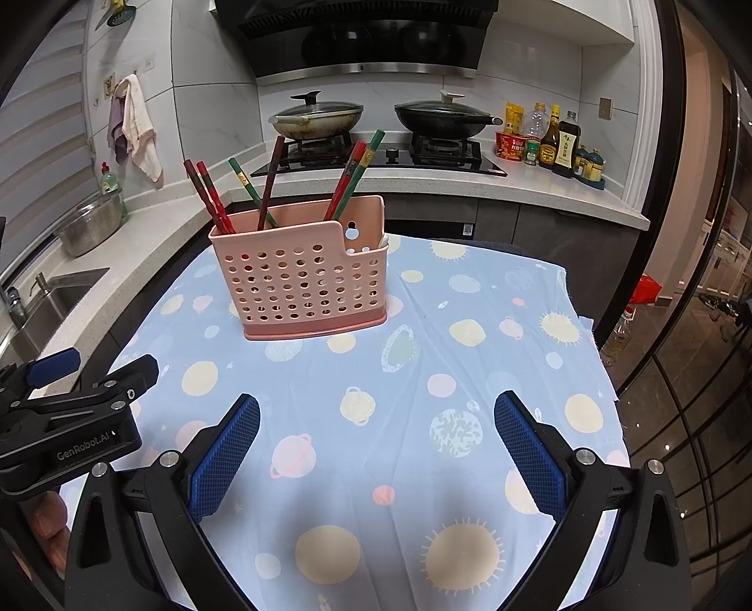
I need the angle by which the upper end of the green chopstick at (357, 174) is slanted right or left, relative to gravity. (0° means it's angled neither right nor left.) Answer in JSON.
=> {"direction": "right", "degrees": 28}
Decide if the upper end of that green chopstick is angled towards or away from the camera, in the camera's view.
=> towards
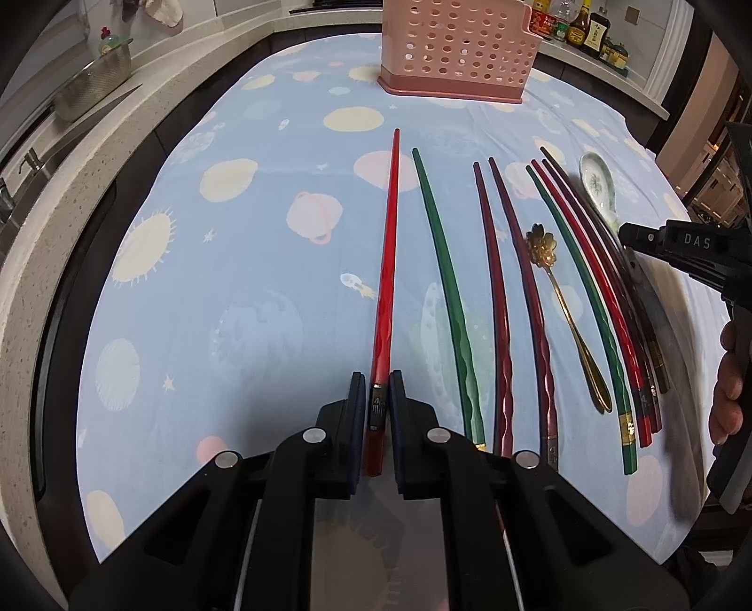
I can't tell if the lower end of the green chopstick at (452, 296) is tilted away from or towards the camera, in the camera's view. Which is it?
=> towards
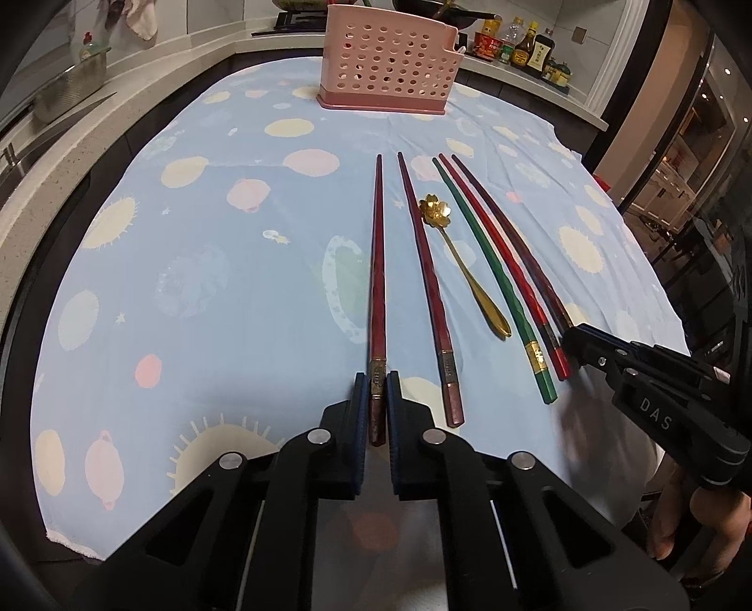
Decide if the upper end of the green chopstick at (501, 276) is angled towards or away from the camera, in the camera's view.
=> away
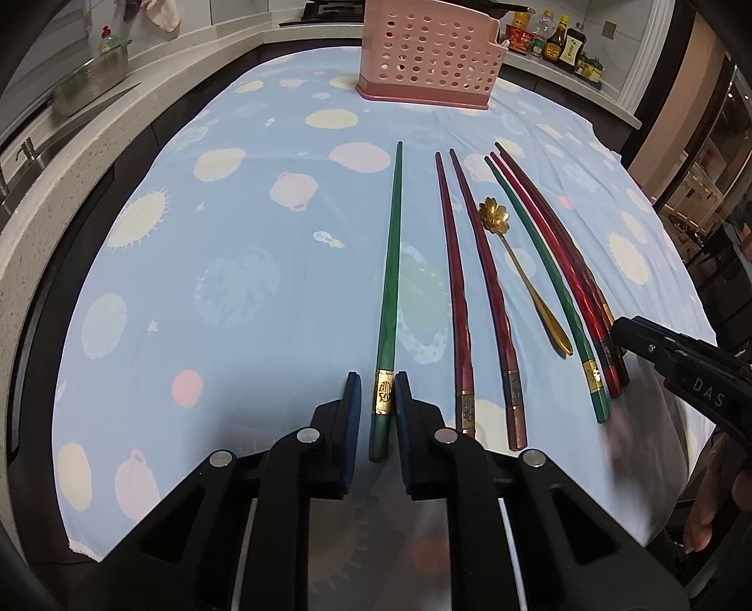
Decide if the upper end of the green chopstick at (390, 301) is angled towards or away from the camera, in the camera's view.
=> away
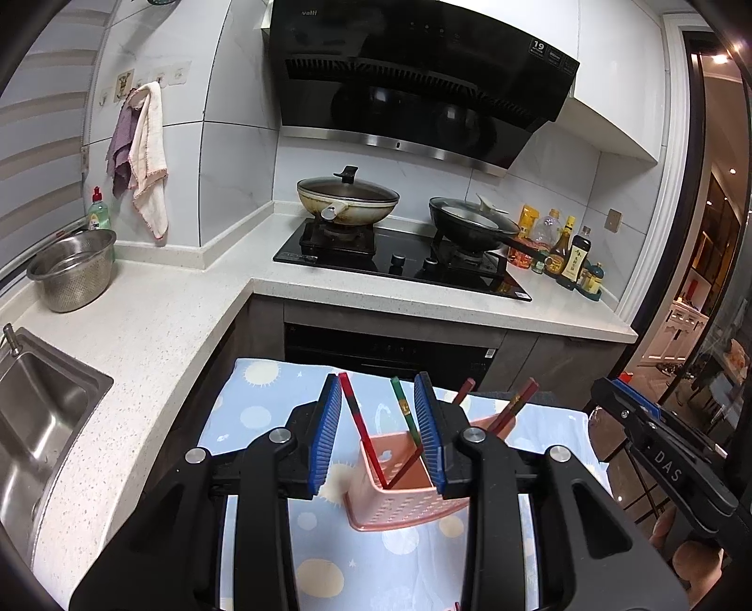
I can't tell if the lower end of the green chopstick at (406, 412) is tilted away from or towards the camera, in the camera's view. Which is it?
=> away
